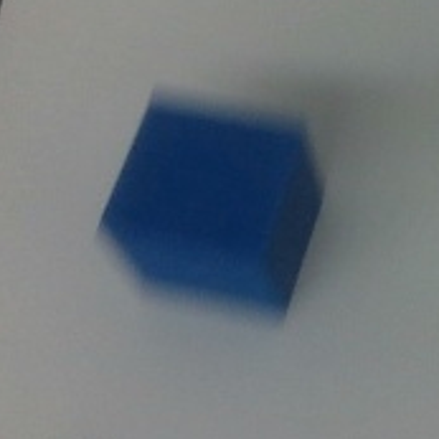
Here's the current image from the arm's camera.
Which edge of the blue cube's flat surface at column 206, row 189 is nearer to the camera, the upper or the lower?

lower

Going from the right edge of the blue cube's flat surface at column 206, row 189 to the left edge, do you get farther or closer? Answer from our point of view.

farther

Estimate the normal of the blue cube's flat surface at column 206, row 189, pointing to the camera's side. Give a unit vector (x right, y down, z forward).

x=-0.25, y=-0.45, z=-0.86

